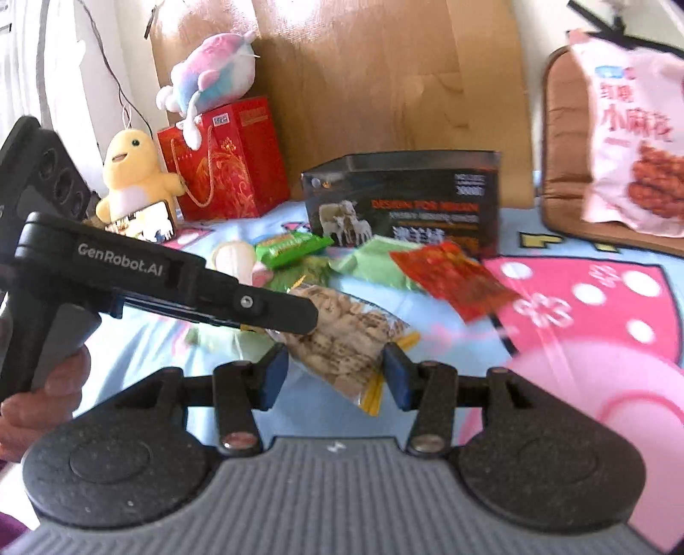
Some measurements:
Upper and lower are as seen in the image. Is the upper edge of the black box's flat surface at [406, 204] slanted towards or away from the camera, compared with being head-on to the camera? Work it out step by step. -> Normal (right, down, forward): [-0.46, 0.49, -0.74]
Result: Towards.
